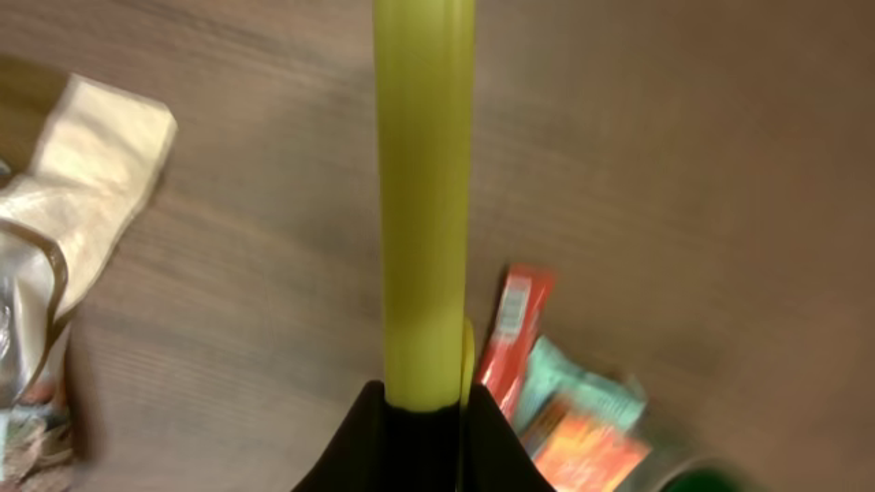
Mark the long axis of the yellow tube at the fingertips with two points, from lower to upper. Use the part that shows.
(428, 410) and (417, 0)

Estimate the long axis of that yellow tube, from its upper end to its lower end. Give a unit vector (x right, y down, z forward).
(0.01, 0.94, 0.33)

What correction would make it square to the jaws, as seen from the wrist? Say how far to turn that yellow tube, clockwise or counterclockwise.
Turn it clockwise by 1°.

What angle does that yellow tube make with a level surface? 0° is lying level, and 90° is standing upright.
7°.

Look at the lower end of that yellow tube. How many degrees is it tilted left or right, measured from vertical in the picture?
Right by 1°.

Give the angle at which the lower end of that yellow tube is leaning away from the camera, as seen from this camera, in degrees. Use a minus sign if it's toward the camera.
18

